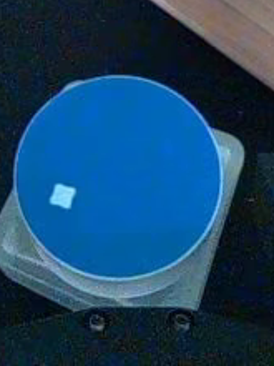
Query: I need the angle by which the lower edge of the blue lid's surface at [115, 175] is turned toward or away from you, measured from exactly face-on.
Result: 17 degrees toward
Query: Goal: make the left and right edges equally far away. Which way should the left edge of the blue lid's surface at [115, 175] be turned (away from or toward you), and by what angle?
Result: turn it 3 degrees toward me
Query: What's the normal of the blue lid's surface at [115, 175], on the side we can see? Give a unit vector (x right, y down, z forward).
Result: x=-0.03, y=-0.28, z=-0.96
